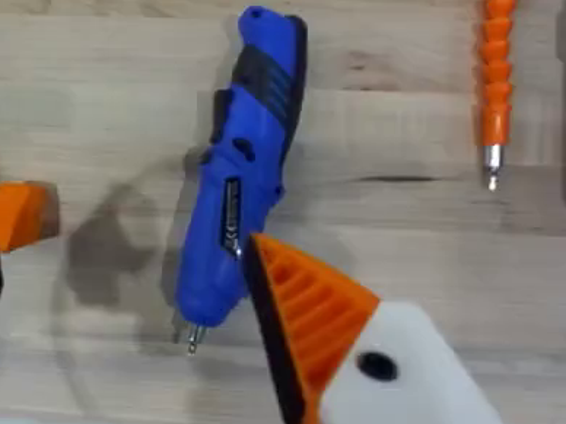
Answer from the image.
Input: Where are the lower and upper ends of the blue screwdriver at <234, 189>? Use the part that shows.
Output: <184, 351> and <289, 12>
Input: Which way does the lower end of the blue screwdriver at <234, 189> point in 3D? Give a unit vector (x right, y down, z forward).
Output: (-0.28, 0.96, -0.10)
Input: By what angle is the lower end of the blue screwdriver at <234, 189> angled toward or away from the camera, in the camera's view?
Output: Toward the camera by 7°.
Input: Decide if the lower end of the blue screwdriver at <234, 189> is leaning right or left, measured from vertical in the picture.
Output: Left.
